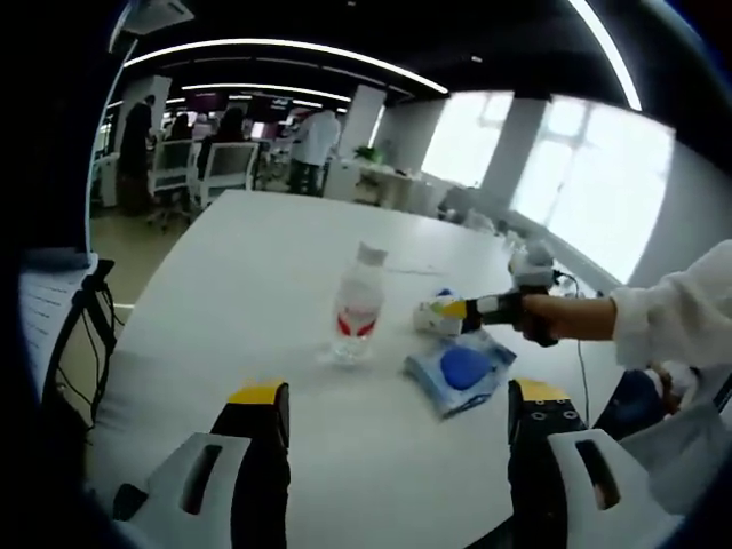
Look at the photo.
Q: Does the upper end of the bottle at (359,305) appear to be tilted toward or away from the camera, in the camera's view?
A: toward the camera
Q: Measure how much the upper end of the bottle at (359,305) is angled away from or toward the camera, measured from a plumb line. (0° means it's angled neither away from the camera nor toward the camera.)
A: away from the camera by 8 degrees
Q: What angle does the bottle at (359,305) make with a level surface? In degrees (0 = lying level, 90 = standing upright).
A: 82 degrees
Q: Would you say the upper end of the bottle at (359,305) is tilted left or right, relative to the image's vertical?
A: right
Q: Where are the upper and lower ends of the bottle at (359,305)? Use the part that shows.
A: (373,245) and (345,364)
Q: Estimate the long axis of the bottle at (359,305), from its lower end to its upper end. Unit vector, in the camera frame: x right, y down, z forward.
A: x=0.22, y=-0.90, z=-0.37
